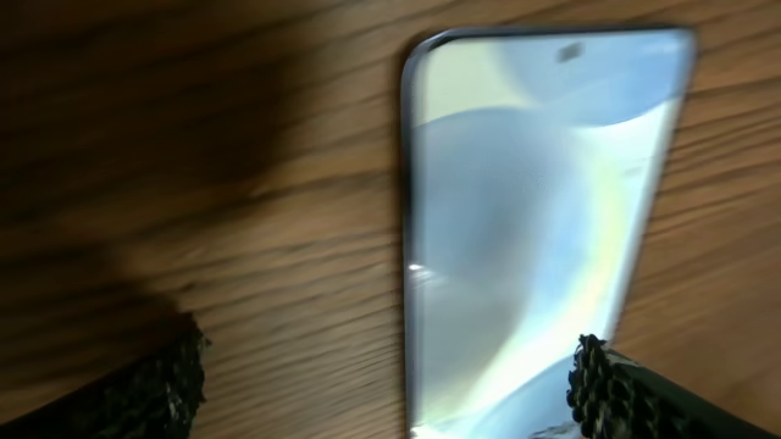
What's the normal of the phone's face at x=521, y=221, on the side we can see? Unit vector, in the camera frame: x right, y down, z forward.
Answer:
x=0.33, y=0.40, z=-0.85
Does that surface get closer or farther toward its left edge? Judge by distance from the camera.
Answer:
closer
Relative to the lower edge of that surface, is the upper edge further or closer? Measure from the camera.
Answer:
closer
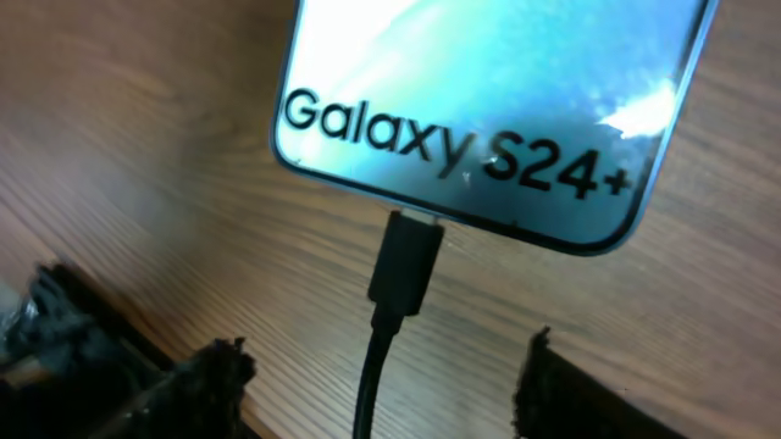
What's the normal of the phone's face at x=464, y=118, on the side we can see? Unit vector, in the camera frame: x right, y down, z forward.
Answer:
x=-0.19, y=0.10, z=-0.98
